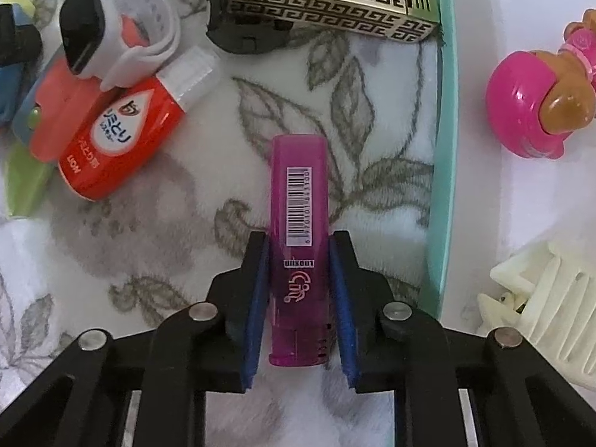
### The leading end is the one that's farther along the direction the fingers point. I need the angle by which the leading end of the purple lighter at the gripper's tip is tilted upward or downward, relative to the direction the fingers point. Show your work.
Ends: upper (x=297, y=134); lower (x=299, y=366)
Axis, lower to upper (right, down, forward): (-0.01, -0.99, 0.17)
Fingers: (-0.01, -0.45, 0.89)
Result: 54 degrees up

